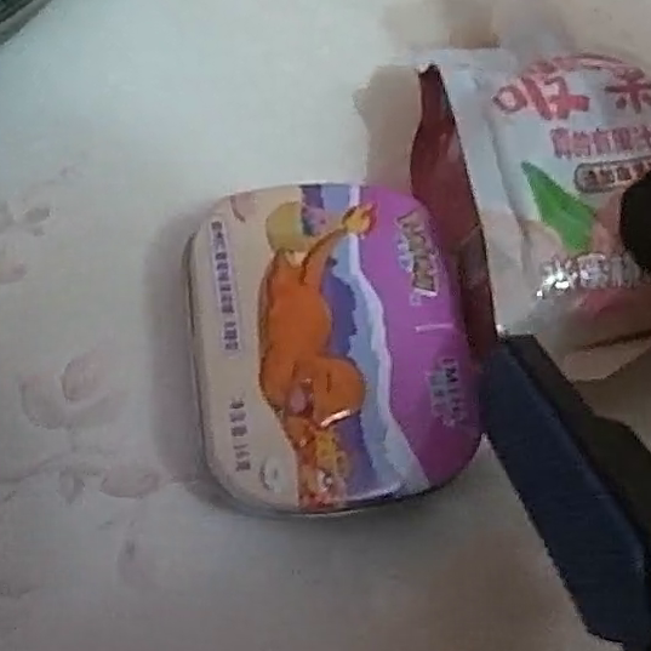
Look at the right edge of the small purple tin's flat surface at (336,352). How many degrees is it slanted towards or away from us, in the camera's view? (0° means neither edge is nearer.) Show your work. Normal (right, down, forward): (0.18, -0.38, -0.91)
Result: 12 deg away
